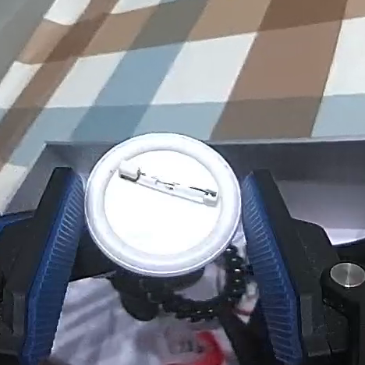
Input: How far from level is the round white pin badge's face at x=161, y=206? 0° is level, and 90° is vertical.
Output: 35°
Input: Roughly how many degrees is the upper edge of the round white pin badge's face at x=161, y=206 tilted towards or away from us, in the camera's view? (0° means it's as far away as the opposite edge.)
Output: 18° away
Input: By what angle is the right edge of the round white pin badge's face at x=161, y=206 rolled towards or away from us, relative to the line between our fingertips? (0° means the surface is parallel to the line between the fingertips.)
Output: 1° towards
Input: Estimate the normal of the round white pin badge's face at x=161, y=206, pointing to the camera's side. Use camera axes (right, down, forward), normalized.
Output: [0.02, -0.35, -0.94]
